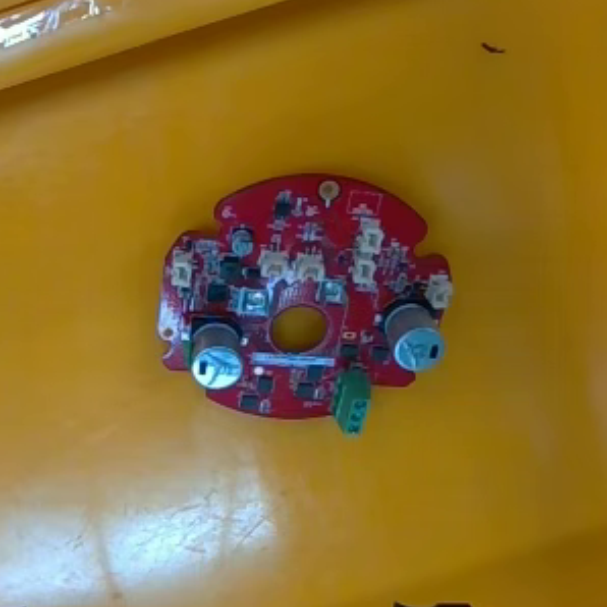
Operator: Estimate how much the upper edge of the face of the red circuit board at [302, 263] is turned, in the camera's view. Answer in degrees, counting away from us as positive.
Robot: -28
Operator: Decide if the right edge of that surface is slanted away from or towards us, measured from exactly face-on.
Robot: away from us
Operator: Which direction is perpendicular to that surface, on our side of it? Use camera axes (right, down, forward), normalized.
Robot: [0.15, 0.50, -0.85]
